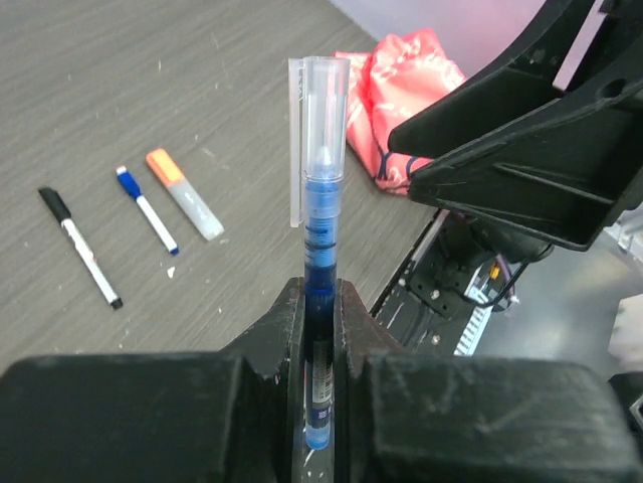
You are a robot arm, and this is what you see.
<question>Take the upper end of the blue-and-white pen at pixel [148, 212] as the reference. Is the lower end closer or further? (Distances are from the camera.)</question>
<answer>closer</answer>
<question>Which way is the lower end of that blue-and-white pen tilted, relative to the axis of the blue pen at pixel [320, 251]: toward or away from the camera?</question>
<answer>toward</answer>
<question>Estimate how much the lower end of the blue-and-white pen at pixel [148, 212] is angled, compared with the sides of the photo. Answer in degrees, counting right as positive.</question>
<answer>35</answer>
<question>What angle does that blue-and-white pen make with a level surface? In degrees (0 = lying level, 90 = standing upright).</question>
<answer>2 degrees</answer>
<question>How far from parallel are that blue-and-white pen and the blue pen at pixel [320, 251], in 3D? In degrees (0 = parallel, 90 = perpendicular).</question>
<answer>47 degrees</answer>
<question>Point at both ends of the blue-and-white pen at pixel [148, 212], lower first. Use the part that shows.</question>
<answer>[177, 253] and [118, 167]</answer>
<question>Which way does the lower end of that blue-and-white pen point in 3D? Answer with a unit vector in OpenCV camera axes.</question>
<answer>x=0.59, y=0.80, z=-0.08</answer>
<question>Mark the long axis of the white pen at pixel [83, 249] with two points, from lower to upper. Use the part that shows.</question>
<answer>[117, 308] and [45, 186]</answer>
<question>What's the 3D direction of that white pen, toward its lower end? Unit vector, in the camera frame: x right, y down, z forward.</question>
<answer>x=0.56, y=0.82, z=-0.13</answer>
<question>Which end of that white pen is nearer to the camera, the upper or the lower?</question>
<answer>lower</answer>
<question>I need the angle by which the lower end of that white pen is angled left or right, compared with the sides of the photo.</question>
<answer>right by 30 degrees</answer>
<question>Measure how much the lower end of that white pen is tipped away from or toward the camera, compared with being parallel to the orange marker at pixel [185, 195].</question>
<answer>toward by 1 degree</answer>
